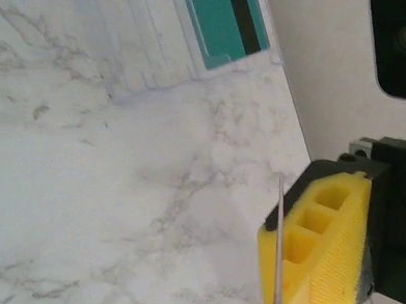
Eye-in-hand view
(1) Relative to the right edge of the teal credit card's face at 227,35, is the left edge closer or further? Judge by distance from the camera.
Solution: Further
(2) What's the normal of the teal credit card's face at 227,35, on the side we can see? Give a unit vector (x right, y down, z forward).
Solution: [-0.39, 0.11, -0.91]
